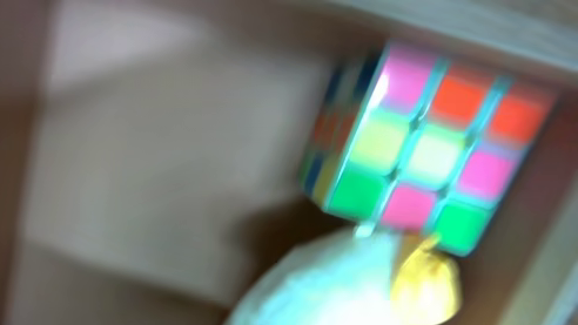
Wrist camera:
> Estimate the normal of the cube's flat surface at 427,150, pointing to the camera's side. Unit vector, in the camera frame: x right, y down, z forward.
[0.13, 0.14, -0.98]
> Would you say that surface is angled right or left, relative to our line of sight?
Right.
